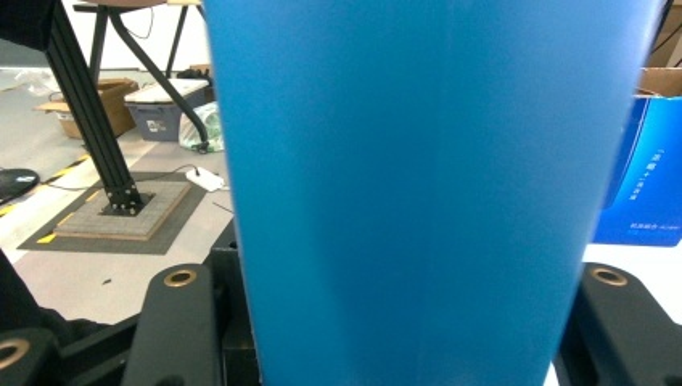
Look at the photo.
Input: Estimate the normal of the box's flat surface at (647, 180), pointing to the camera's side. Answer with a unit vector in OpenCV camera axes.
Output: [-0.10, 0.57, -0.81]
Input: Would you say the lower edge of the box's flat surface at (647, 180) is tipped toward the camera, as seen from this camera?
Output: no
